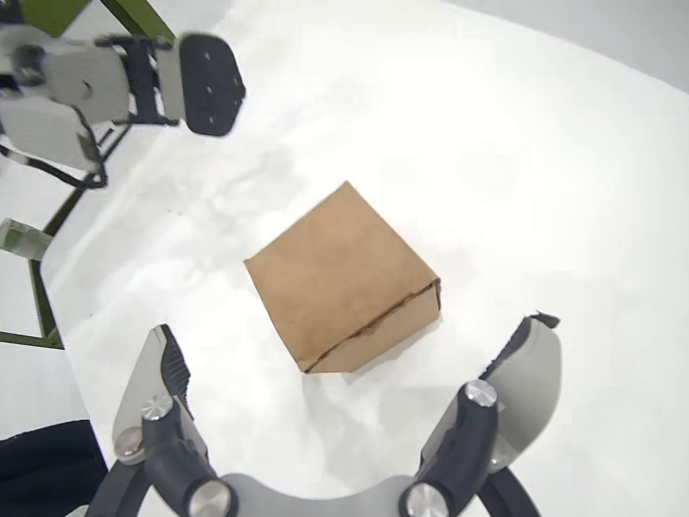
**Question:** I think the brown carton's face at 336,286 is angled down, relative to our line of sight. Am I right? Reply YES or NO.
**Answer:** NO

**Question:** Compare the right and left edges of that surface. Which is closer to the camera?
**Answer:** Right.

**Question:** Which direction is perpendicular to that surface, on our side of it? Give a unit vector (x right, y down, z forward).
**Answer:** (-0.32, -0.36, -0.88)

